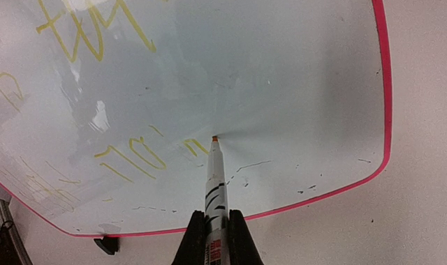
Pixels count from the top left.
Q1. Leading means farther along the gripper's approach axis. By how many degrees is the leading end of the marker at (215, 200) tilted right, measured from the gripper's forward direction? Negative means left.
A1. -1

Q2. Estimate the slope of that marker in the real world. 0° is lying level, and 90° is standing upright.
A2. 30°

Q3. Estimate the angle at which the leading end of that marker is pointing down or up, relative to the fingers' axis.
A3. Down by 4°

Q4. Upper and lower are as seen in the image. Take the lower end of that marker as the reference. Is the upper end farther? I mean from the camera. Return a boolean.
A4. True

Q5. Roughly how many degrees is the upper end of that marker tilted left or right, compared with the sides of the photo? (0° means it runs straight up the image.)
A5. Left by 1°

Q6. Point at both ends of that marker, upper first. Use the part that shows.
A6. (215, 136) and (216, 264)

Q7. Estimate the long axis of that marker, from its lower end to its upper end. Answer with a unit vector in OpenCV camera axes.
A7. [-0.04, -0.52, 0.85]

